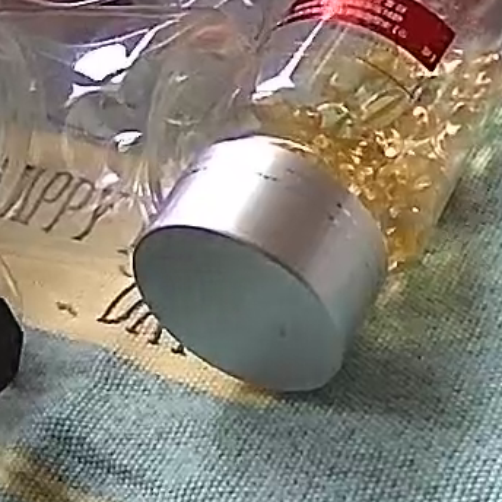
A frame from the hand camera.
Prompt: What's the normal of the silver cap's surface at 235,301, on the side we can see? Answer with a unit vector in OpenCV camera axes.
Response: [-0.46, 0.65, -0.60]

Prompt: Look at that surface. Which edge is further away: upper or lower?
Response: The lower edge.

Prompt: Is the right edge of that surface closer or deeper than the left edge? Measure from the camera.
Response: Closer.

